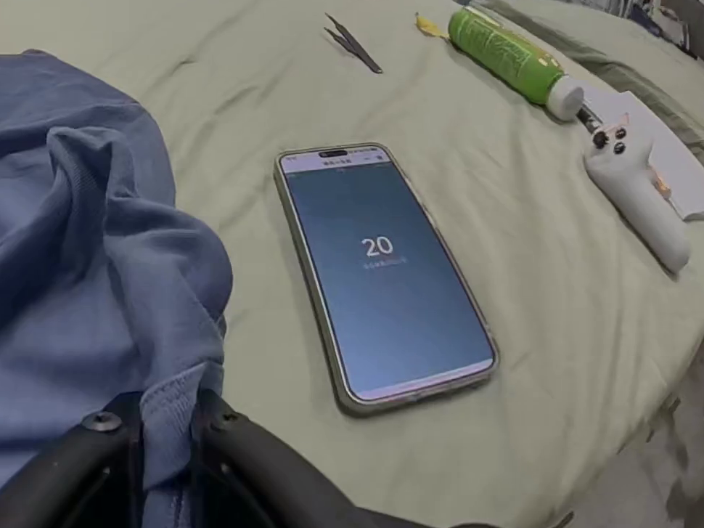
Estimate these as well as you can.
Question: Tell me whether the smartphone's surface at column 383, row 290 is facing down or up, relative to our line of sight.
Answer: Up.

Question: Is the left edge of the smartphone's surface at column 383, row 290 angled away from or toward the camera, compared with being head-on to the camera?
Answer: Toward.

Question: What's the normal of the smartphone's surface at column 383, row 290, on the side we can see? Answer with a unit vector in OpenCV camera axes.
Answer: x=0.24, y=-0.61, z=-0.76

